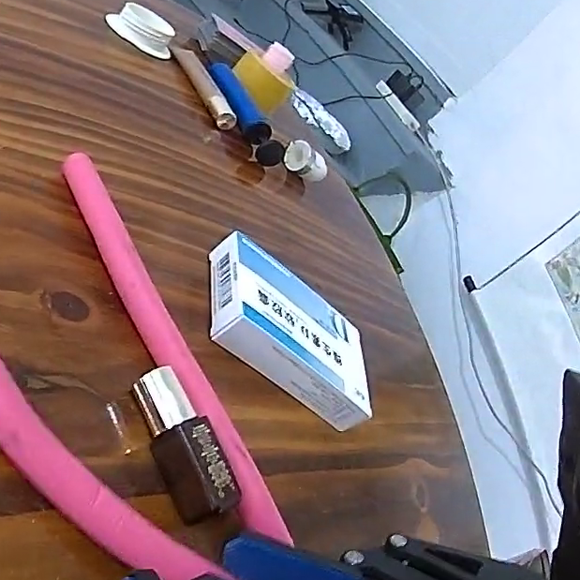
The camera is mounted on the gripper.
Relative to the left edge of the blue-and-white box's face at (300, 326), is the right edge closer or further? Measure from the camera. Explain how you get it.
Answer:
Normal (right, down, forward): [0.74, -0.53, -0.42]
Result: further
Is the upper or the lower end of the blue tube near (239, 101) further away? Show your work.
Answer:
Ends: lower (263, 142); upper (214, 61)
Axis, upper to lower (right, down, forward): [0.30, 0.82, -0.49]
Result: upper
